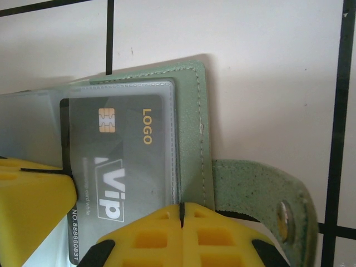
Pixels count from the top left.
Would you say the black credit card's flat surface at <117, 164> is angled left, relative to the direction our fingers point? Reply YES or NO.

YES

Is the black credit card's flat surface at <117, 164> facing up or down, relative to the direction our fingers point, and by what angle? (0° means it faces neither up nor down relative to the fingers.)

up by 23°

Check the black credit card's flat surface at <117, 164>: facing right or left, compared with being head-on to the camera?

left

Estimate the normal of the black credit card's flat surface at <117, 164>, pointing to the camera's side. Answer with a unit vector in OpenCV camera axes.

(-0.31, 0.06, -0.95)

